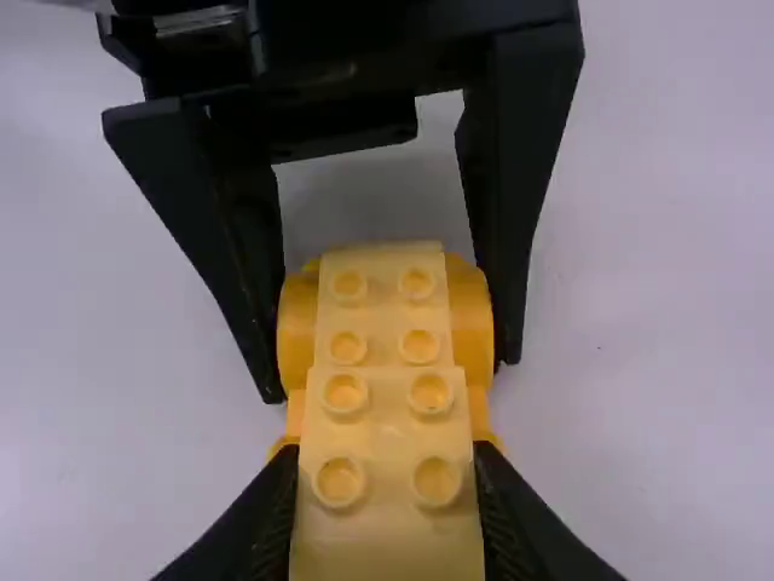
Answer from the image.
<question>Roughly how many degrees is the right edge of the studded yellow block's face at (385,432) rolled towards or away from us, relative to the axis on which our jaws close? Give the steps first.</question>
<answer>Normal (right, down, forward): (-0.03, -0.63, -0.77)
Line between the fingertips: (1.00, -0.01, -0.01)
Result: towards us by 1°</answer>
